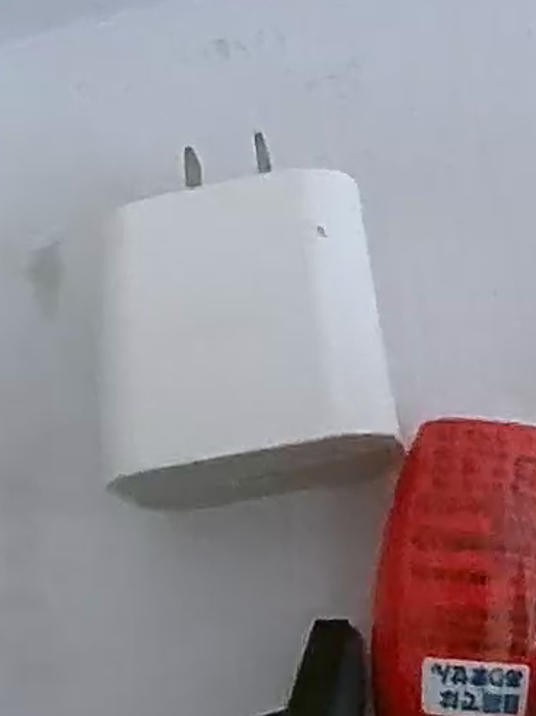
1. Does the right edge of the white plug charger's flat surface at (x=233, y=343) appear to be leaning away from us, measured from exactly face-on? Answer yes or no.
no
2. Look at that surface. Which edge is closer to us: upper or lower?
the lower edge
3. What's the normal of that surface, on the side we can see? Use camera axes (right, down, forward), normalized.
(-0.18, -0.34, -0.92)
